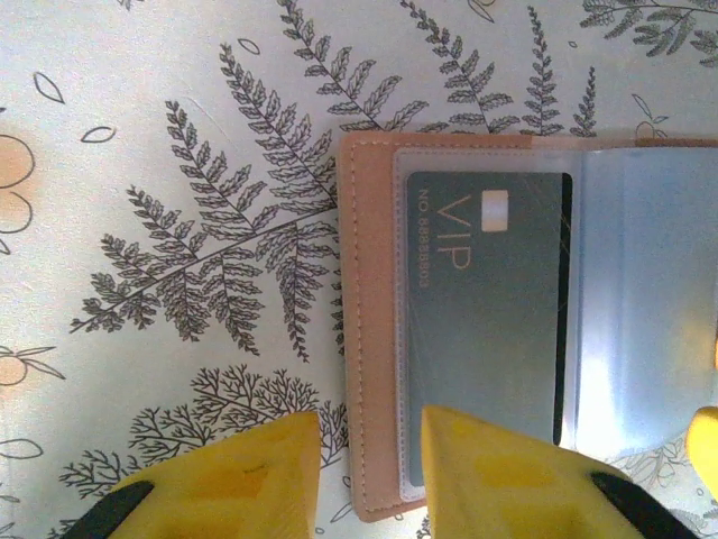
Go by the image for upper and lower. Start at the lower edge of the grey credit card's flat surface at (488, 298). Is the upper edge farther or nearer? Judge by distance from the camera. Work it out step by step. Normal (right, down, forward): (0.32, 0.12, -0.94)
Result: Nearer
